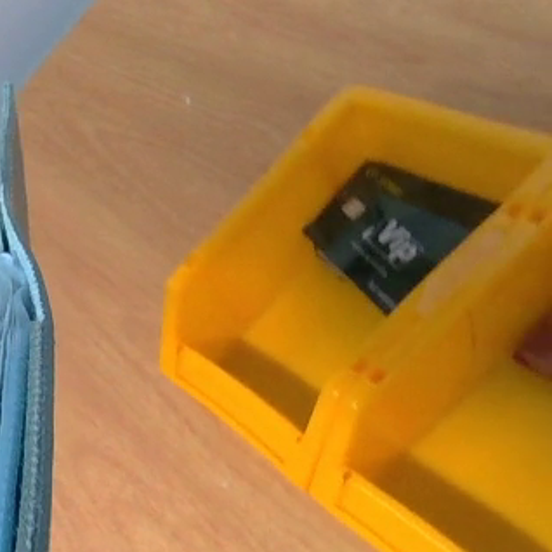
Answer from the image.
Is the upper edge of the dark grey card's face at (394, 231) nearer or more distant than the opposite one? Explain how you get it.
Normal (right, down, forward): [-0.31, -0.48, -0.82]
Result: more distant
